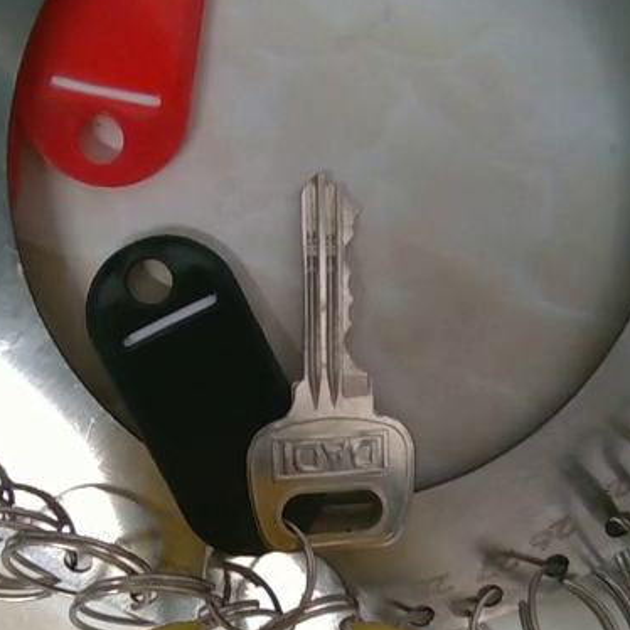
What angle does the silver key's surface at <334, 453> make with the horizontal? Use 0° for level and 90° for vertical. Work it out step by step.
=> Normal (right, down, forward): [0.16, -0.05, -0.98]
Up: [0.06, 0.14, -0.99]
Result: 13°
